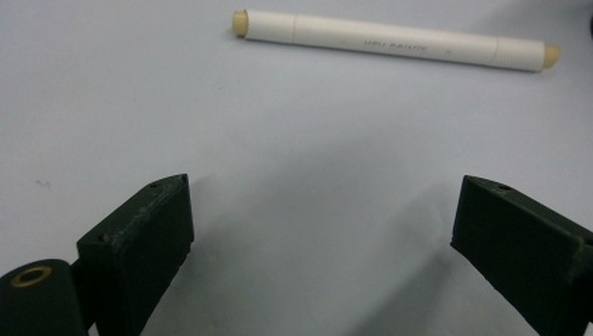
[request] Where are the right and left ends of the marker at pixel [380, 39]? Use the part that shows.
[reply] [558, 59] and [232, 24]
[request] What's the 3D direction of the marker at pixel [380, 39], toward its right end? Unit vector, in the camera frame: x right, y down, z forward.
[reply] [0.99, 0.12, -0.04]
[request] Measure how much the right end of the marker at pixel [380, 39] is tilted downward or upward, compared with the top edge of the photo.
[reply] down by 6°
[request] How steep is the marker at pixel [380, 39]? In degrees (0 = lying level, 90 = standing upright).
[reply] 0°
